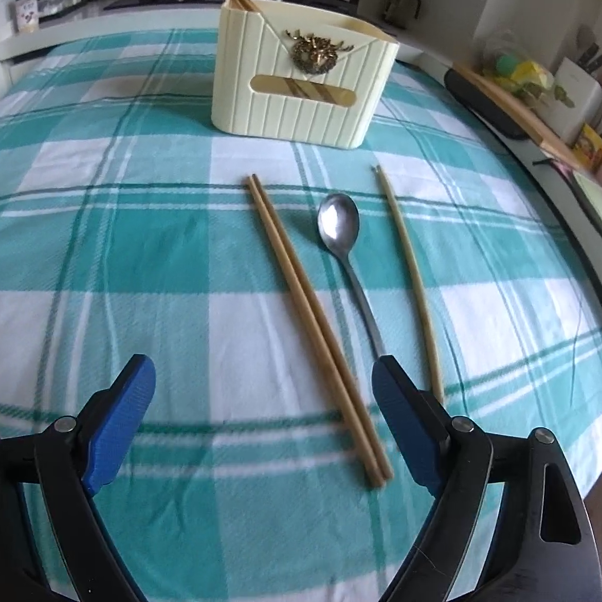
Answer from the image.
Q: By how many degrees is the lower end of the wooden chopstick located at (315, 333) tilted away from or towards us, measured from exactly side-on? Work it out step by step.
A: Ends: lower (377, 488); upper (247, 178)
Axis, upper to lower (right, down, forward): x=0.36, y=0.85, z=-0.39
Result: 22° towards
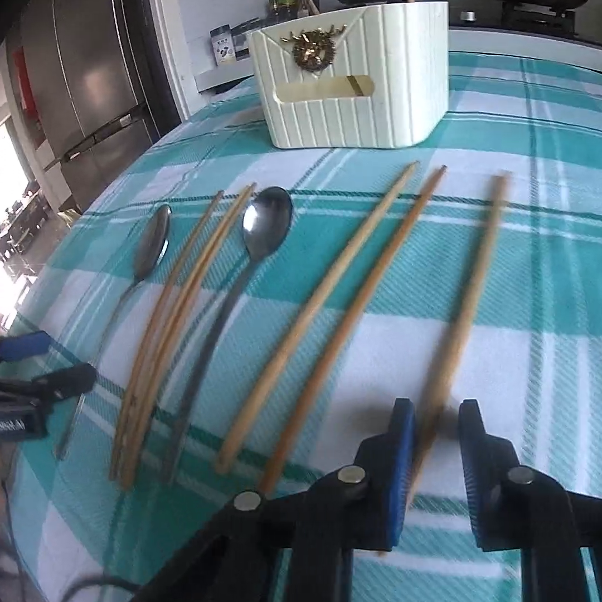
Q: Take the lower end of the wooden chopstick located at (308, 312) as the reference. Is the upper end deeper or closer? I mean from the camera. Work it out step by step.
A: Ends: upper (418, 162); lower (219, 473)
Axis, lower to upper (right, down, forward): x=0.52, y=-0.75, z=0.42
Result: Deeper
